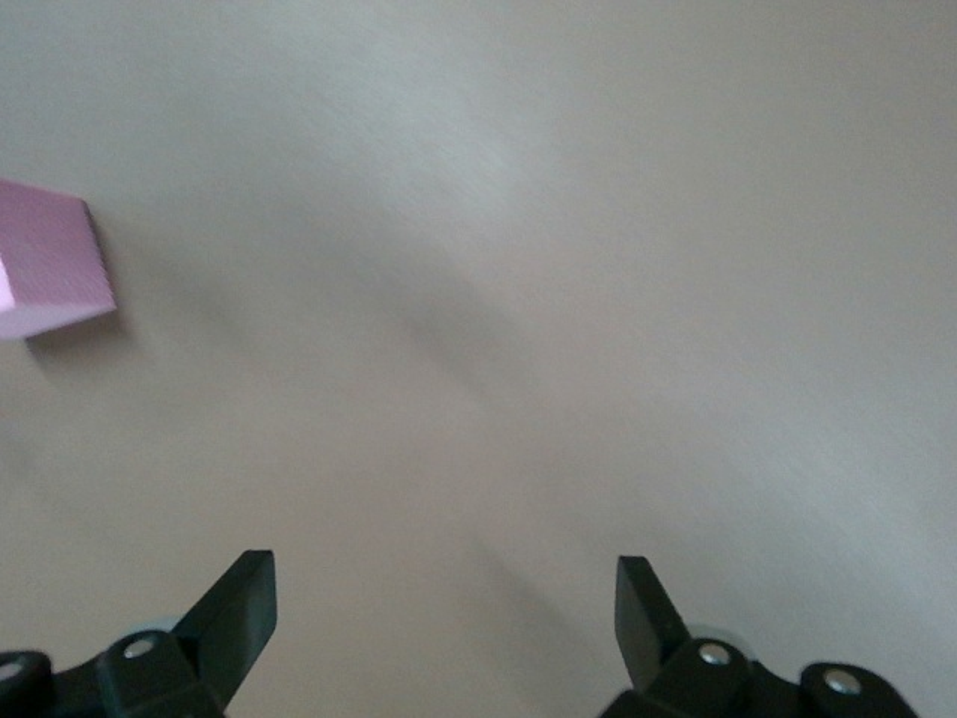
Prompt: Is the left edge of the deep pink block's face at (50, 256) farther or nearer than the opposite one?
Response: Nearer.

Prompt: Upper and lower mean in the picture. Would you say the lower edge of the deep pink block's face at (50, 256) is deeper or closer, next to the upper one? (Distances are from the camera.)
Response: Closer.

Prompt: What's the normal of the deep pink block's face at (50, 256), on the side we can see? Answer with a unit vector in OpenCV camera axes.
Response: x=0.95, y=-0.27, z=-0.17

